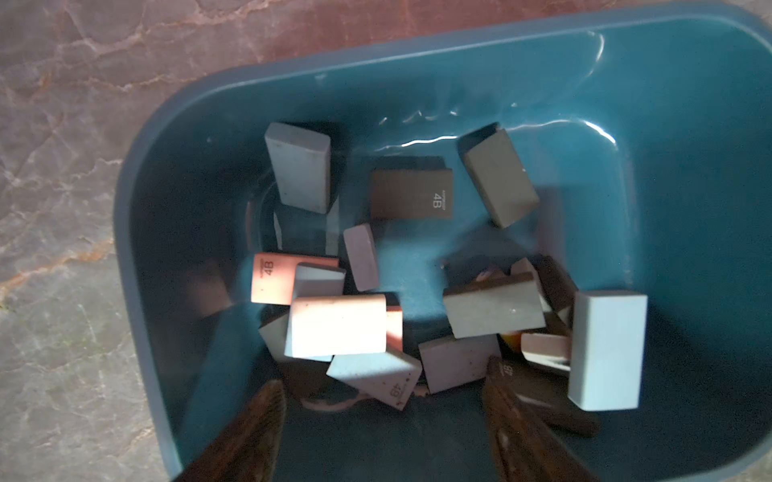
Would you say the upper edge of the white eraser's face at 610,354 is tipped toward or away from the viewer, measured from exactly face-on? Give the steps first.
Normal (right, down, forward): x=0.05, y=0.10, z=-0.99
Result: Toward.
